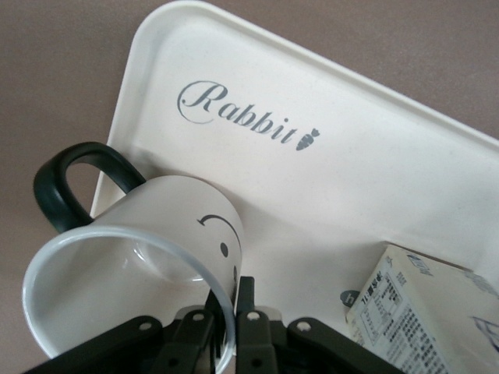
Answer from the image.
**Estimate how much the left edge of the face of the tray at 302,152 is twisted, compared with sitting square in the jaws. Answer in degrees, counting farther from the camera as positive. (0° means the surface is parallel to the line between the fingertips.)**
3

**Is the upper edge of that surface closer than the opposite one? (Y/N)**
Y

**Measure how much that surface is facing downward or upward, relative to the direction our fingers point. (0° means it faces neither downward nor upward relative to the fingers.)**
down by 16 deg

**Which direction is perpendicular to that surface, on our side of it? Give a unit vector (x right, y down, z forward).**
(-0.06, 0.36, -0.93)

